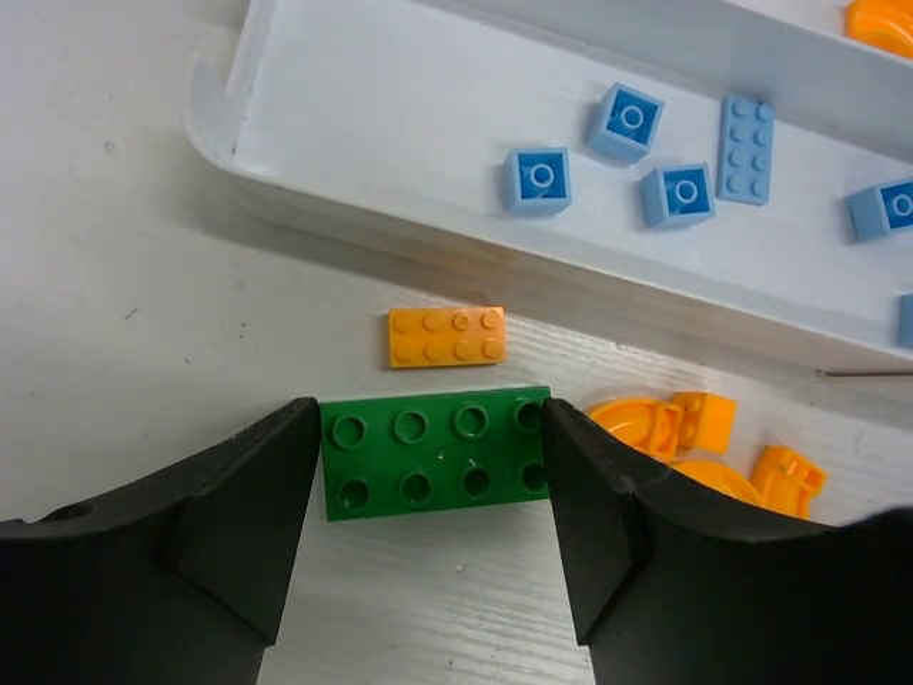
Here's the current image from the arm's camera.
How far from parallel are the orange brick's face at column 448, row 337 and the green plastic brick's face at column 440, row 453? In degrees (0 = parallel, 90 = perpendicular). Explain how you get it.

Normal (right, down, forward): [0.15, -0.07, -0.99]
Other normal: [0.09, -0.01, -1.00]
Result: 5 degrees

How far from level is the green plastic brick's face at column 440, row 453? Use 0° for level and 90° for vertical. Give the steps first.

Normal (right, down, forward): [0.09, -0.01, -1.00]
Up: [0.13, -0.04, -0.99]
Result: 3 degrees

